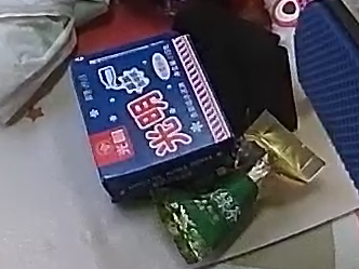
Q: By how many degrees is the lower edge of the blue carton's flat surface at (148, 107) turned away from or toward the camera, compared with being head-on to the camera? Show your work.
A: Normal (right, down, forward): x=-0.06, y=-0.45, z=-0.89
Result: 29° toward the camera
